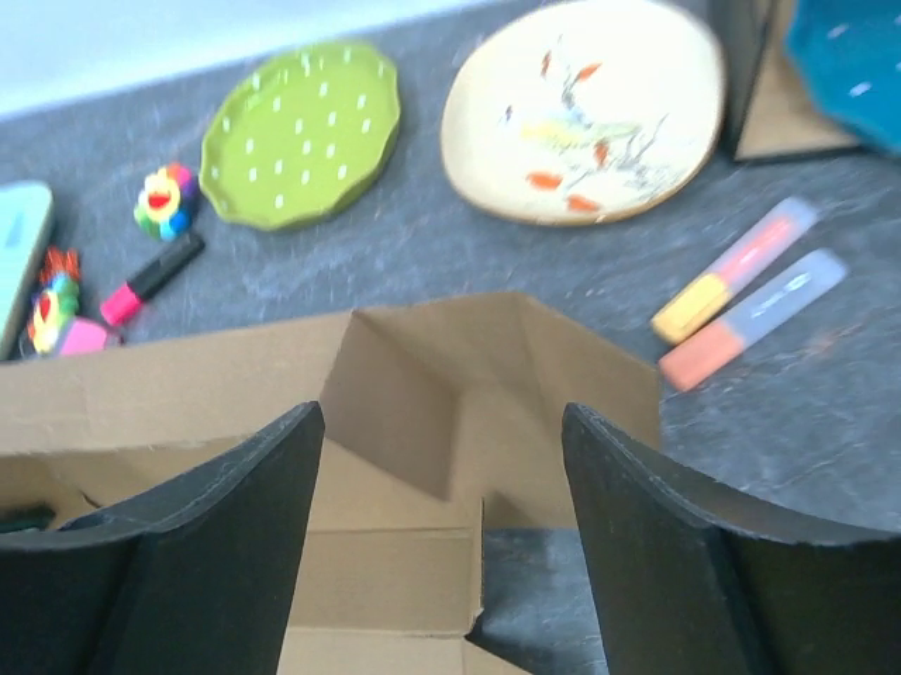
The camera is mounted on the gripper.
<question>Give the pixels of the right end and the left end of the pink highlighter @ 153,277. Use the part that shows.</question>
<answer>198,236 and 105,320</answer>
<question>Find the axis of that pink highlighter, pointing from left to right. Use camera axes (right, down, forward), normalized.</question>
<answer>(0.74, -0.68, 0.05)</answer>
